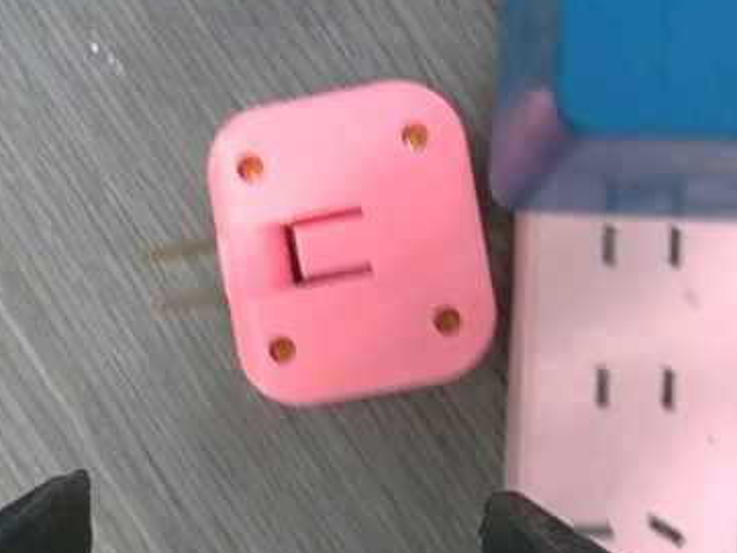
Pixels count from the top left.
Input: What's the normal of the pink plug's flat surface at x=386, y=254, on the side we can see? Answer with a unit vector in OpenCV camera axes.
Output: x=0.00, y=-0.11, z=-0.99
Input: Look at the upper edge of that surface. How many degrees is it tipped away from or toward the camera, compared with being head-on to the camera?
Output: Away from the camera by 8 degrees.
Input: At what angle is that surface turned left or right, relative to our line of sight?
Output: Right by 1 degree.
